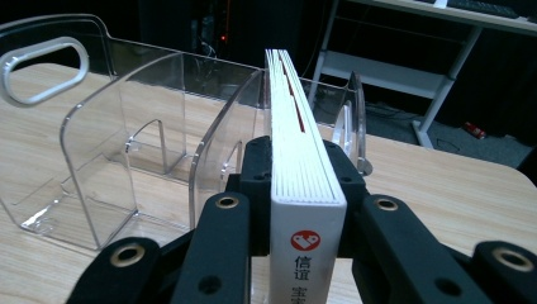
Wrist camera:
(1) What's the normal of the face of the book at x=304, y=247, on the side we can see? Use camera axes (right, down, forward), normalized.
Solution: x=0.02, y=0.42, z=-0.91
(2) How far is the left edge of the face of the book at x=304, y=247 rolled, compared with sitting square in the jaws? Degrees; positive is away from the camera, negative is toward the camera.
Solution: -1
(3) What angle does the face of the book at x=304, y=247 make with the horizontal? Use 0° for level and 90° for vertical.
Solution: 78 degrees
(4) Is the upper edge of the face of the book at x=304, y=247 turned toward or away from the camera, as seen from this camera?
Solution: toward
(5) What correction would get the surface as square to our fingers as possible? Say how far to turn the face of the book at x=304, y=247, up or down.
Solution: turn it 8 degrees up
